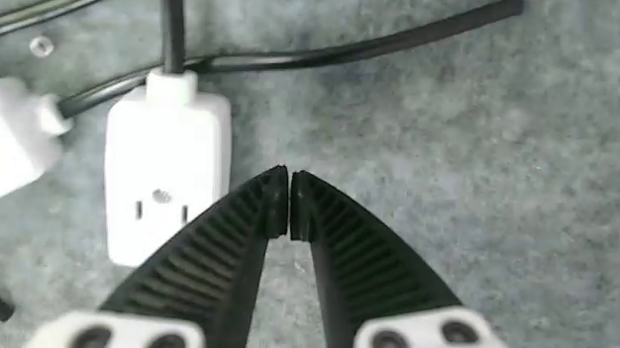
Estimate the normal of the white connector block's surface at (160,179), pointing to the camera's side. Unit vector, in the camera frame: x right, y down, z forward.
[0.00, 0.44, -0.90]
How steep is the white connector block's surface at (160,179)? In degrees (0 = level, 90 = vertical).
2 degrees
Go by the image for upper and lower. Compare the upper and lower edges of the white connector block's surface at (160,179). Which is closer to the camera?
the upper edge
